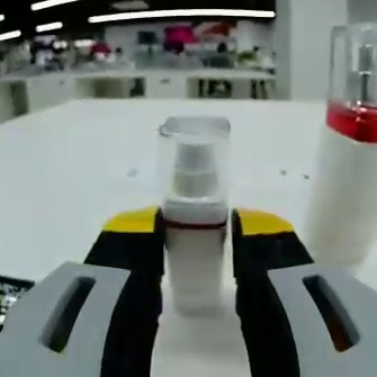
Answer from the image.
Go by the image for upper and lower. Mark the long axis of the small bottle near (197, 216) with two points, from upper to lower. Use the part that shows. (199, 117) and (195, 313)
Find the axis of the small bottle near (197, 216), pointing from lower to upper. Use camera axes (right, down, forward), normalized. x=0.01, y=-0.90, z=-0.43
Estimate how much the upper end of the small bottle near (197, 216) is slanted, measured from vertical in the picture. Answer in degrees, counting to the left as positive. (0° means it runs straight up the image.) -1
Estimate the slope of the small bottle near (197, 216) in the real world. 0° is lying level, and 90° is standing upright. 84 degrees
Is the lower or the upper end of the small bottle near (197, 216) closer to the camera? the upper end
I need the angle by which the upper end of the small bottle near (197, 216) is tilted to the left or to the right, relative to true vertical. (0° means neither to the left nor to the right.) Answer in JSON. {"direction": "right", "degrees": 1}
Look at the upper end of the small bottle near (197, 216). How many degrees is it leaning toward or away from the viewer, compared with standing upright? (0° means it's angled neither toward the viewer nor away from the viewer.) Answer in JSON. {"direction": "away", "degrees": 6}
